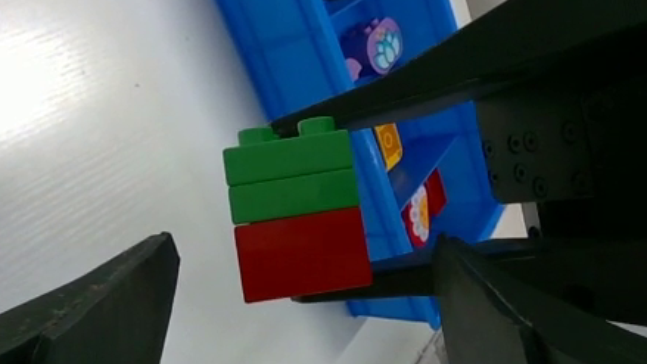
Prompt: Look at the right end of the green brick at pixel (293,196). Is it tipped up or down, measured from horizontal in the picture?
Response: up

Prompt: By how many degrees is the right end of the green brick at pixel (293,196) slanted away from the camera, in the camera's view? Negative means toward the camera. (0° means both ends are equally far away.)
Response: -4

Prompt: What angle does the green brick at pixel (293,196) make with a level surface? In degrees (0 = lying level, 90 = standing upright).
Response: 52 deg

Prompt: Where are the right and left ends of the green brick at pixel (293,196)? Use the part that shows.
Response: (356,186) and (230,207)

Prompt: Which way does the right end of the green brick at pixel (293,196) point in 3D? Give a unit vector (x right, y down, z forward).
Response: x=0.99, y=-0.17, z=-0.01

